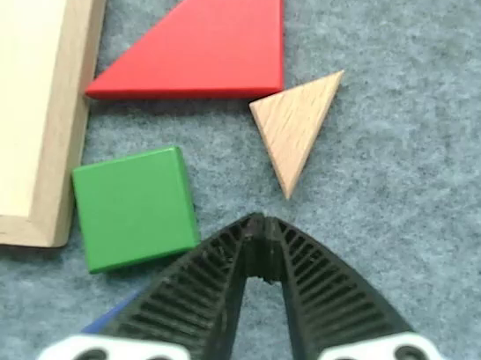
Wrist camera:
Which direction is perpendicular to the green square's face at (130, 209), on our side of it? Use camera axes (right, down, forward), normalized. (-0.13, -0.09, -0.99)
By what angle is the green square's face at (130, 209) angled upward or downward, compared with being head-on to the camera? 2 deg upward
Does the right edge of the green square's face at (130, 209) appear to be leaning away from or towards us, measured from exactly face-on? towards us
